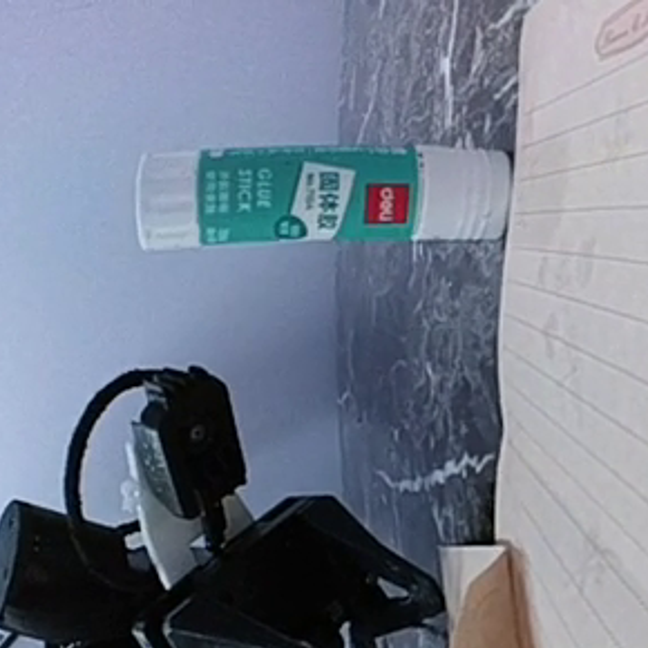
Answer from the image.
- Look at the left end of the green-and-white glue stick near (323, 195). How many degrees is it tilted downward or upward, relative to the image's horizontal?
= down by 1°
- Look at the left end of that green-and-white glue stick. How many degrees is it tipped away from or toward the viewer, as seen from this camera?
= toward by 2°
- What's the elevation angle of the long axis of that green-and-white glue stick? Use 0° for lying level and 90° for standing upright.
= 89°
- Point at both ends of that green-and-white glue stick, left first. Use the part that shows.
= (137, 205) and (508, 198)
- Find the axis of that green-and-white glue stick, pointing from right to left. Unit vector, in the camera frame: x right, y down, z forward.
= x=-1.00, y=0.03, z=-0.04
